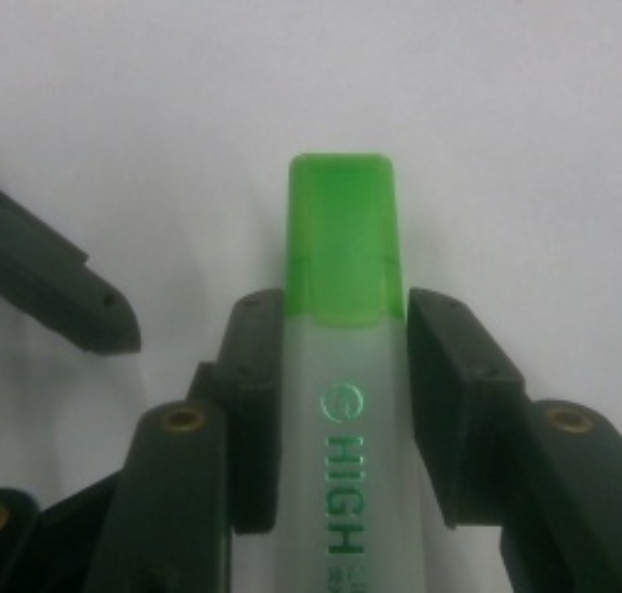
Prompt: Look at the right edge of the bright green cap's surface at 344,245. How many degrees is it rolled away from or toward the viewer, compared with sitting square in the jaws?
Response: toward the viewer by 5 deg

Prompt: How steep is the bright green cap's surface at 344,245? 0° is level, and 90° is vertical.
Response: 5 deg

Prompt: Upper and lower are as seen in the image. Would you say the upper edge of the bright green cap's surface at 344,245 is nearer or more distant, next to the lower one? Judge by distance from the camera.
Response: more distant

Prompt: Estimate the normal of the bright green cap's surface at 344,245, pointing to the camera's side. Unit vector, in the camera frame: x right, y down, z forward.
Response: (-0.05, -0.40, -0.91)

